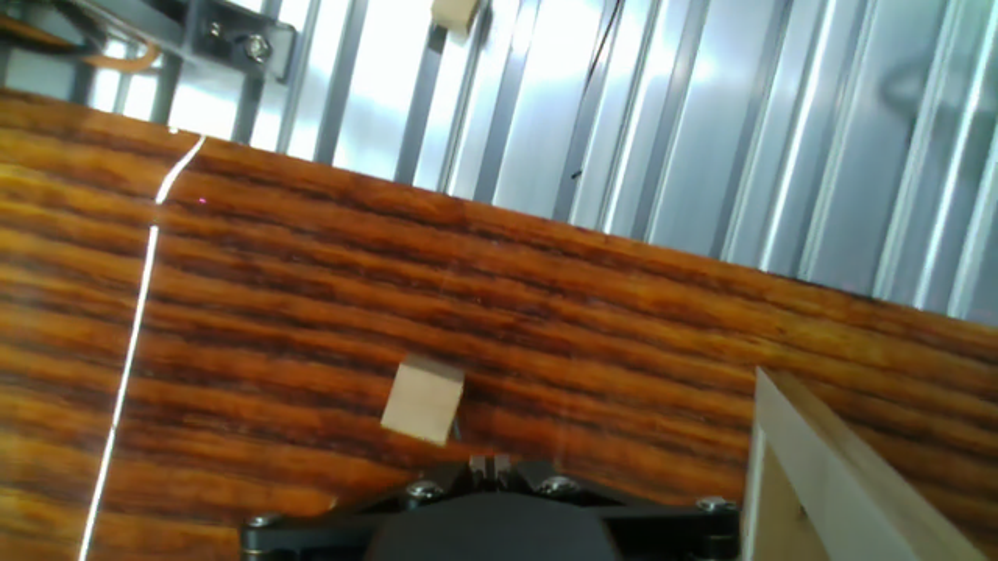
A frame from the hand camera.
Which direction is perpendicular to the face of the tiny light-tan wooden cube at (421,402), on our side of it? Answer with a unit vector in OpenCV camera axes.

(-0.02, 0.03, -1.00)

